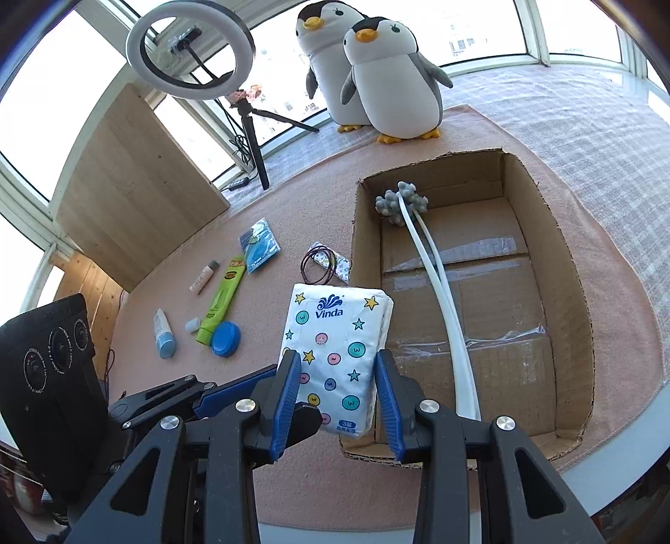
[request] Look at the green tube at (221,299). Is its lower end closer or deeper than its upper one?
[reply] Closer.
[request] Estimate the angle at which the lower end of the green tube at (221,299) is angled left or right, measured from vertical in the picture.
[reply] Left by 25°.
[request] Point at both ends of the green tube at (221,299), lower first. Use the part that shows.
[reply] (202,343) and (243,255)
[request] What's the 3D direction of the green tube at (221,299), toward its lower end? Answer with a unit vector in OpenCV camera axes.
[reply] (-0.24, 0.81, -0.54)
